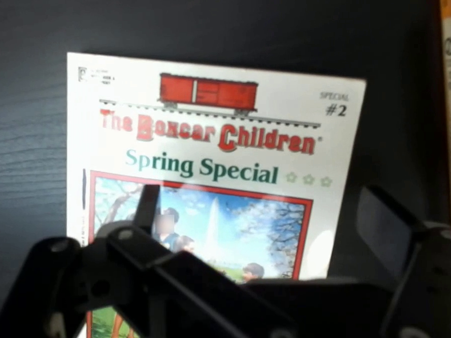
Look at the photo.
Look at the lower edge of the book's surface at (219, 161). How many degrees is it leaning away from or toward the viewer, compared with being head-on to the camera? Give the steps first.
Normal (right, down, forward): [-0.04, 0.29, -0.96]
Result: 16° away
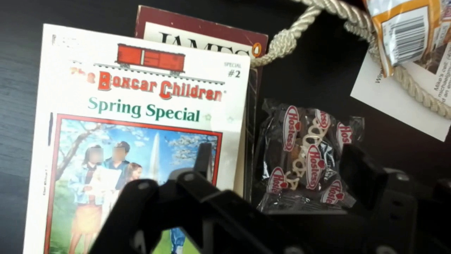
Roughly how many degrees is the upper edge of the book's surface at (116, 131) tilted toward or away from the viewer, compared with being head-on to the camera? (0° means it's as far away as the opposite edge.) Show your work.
Normal (right, down, forward): [0.19, 0.06, -0.98]
Result: 5° toward
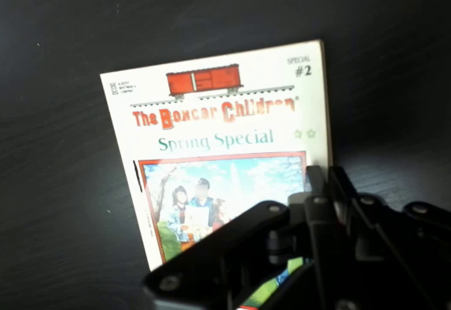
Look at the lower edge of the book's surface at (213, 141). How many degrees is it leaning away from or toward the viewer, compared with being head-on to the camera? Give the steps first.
Normal (right, down, forward): [-0.37, 0.27, -0.89]
Result: 15° away
